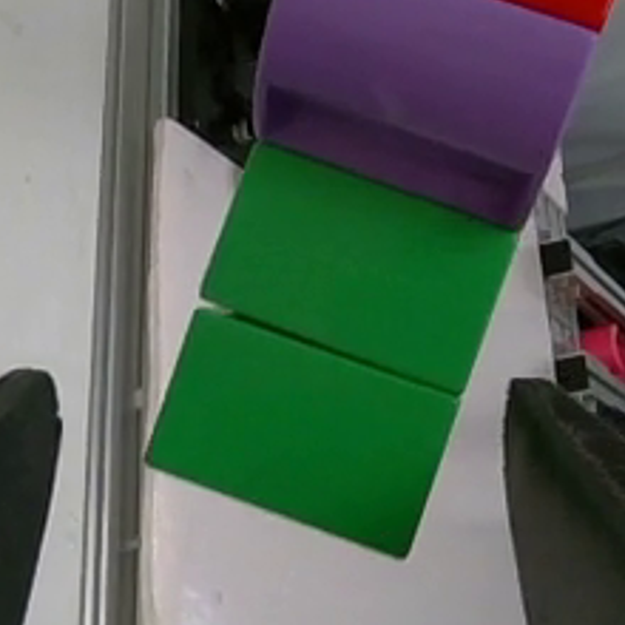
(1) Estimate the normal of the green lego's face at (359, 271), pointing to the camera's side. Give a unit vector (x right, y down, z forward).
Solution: x=-0.10, y=0.06, z=-0.99
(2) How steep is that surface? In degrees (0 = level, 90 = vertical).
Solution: 66 degrees
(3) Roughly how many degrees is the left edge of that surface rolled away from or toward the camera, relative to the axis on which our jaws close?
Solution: 5 degrees away
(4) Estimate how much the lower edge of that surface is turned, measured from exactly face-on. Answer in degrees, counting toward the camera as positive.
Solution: -1
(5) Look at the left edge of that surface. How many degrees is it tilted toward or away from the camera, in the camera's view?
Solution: 3 degrees away
